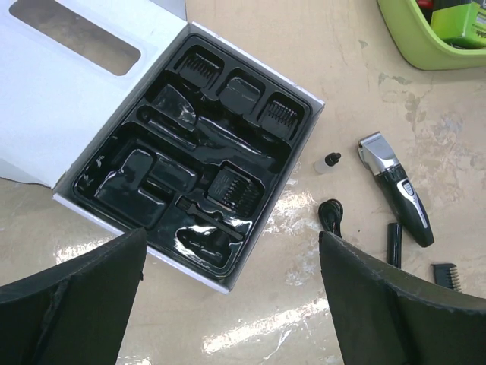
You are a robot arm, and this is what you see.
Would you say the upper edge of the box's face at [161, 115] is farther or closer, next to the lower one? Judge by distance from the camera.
Farther.
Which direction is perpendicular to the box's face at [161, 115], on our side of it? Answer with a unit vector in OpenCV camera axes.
(0.26, -0.25, -0.93)
